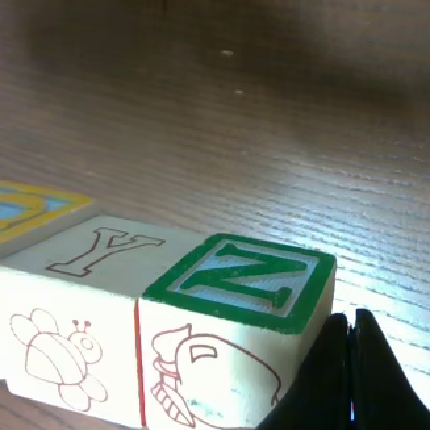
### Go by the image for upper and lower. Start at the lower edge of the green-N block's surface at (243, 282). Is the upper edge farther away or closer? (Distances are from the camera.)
farther away

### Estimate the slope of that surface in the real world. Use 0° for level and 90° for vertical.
78 degrees

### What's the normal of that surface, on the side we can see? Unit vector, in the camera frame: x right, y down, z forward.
[-0.02, -0.91, -0.40]

